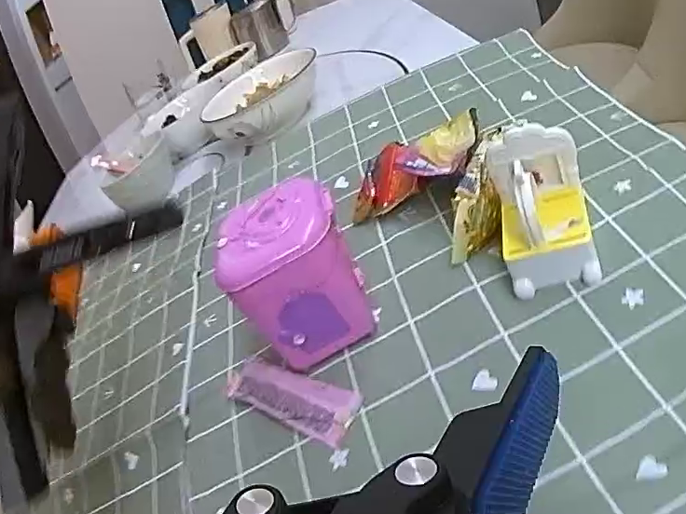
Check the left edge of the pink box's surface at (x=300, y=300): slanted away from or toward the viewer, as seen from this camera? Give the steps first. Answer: Normal (right, down, forward): x=0.16, y=0.58, z=-0.80
Result: Toward the viewer
